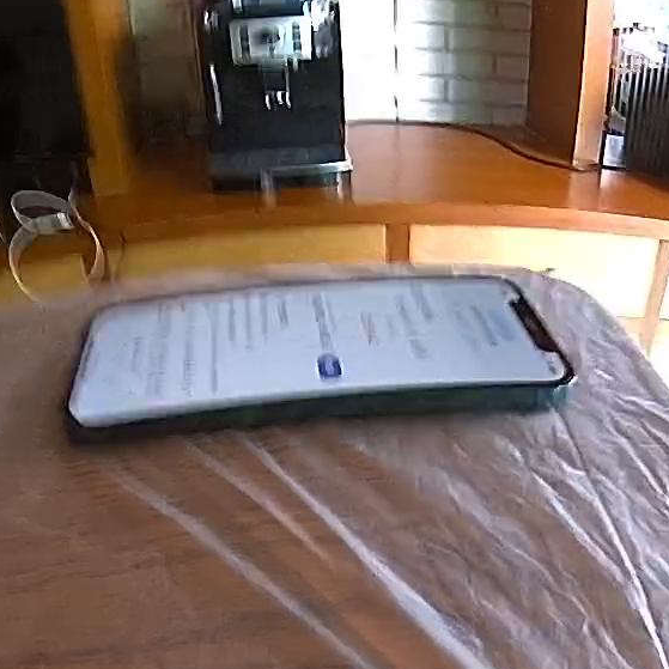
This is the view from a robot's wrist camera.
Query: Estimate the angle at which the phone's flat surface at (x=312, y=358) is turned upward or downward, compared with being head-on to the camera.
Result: Up by 57°
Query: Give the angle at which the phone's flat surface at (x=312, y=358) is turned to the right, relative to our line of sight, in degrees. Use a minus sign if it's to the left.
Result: -4
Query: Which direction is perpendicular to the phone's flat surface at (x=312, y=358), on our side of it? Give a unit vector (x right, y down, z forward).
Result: x=-0.02, y=-0.86, z=-0.51
